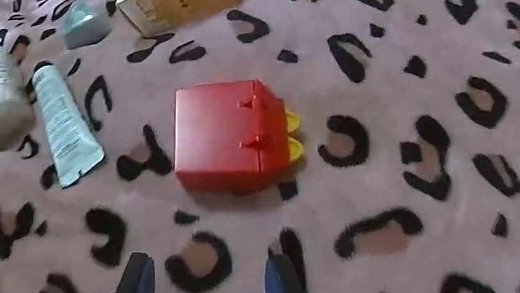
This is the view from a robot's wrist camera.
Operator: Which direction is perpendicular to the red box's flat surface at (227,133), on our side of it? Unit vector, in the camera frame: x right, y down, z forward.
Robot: [-0.05, -0.33, -0.94]
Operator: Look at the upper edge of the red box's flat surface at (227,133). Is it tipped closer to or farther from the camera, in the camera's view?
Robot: farther
